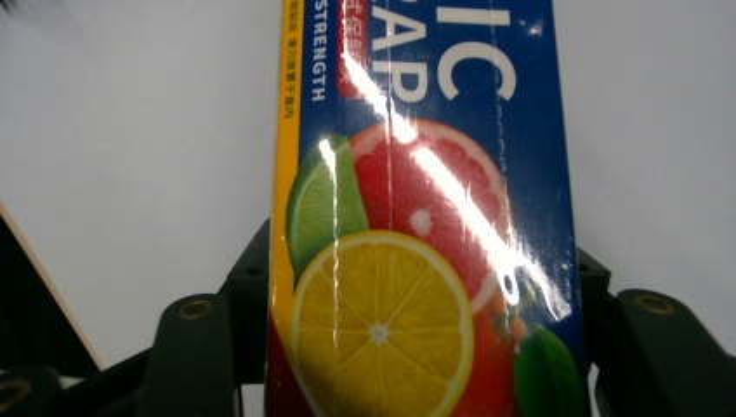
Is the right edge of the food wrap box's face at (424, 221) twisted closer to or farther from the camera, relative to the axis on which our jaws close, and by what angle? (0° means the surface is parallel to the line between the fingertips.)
closer by 1 degree
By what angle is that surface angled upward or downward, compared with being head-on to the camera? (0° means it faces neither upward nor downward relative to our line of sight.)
up by 10 degrees
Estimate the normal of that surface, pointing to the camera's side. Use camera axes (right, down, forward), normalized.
(-0.02, -0.21, -0.98)
